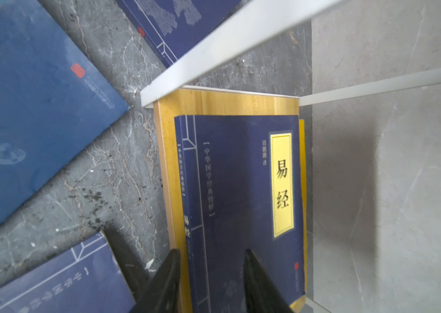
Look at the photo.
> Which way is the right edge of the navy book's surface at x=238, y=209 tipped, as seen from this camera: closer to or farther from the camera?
farther from the camera
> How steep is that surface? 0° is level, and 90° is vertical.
2 degrees
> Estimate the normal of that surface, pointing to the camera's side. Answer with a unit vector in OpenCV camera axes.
(0.61, 0.04, -0.79)
